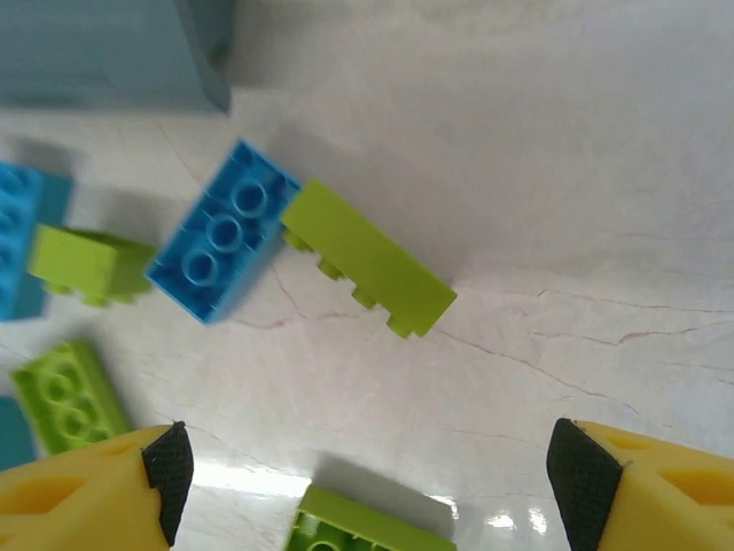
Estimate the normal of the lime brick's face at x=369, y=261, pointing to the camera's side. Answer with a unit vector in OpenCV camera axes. (-0.10, 0.02, -1.00)
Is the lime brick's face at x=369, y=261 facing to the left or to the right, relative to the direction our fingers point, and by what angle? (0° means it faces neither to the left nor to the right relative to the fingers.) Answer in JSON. {"direction": "left", "degrees": 6}
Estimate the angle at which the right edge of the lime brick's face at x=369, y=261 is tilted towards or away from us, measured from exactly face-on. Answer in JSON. {"direction": "towards", "degrees": 5}
